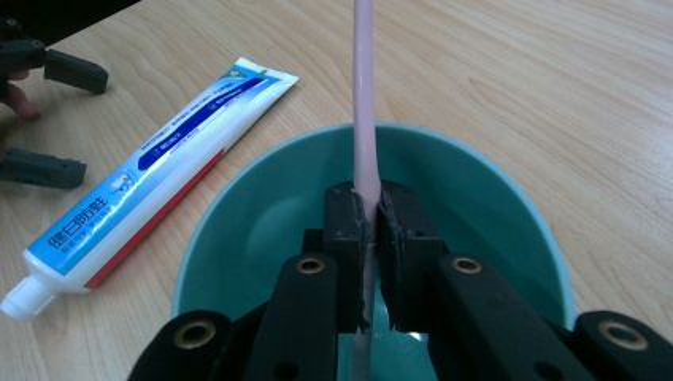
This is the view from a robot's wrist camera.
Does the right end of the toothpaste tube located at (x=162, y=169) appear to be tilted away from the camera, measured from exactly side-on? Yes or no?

Yes

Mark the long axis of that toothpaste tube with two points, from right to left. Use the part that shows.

(x=277, y=56) and (x=11, y=316)

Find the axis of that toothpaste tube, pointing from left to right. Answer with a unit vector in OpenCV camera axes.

x=0.50, y=-0.74, z=0.46

